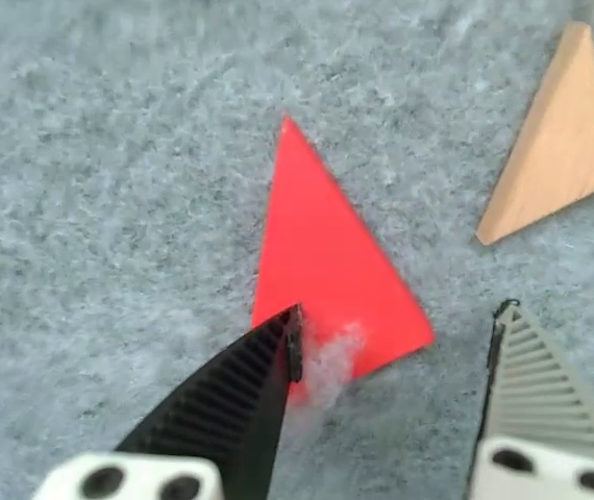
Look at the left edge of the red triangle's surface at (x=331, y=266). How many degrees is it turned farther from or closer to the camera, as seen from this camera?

4 degrees farther from the camera

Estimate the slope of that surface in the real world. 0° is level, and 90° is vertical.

7 degrees

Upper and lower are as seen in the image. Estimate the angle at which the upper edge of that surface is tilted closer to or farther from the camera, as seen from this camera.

26 degrees closer to the camera

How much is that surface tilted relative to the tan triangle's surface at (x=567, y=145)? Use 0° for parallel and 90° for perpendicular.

8 degrees

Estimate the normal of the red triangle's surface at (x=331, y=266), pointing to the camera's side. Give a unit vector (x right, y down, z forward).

[-0.13, 0.41, -0.90]

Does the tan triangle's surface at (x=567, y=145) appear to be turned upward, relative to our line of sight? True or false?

false

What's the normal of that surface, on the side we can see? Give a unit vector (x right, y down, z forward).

[0.00, 0.44, -0.90]

